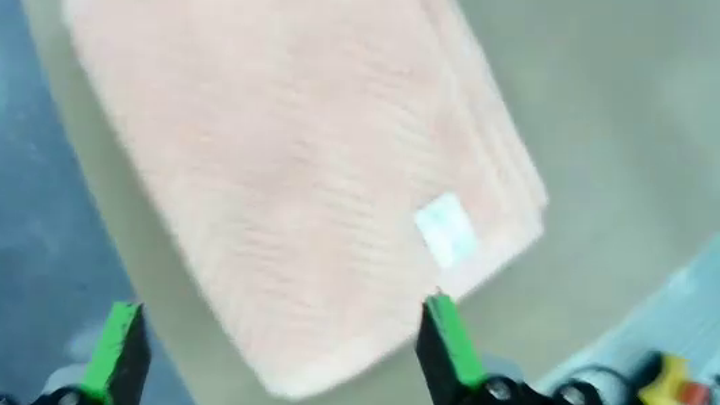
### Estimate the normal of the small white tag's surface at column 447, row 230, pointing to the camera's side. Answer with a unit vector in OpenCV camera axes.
x=0.30, y=0.11, z=-0.95

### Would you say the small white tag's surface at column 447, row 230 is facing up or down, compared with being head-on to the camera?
Down

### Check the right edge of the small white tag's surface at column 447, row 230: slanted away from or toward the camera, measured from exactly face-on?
Away

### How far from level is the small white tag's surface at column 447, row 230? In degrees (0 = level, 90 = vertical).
1°

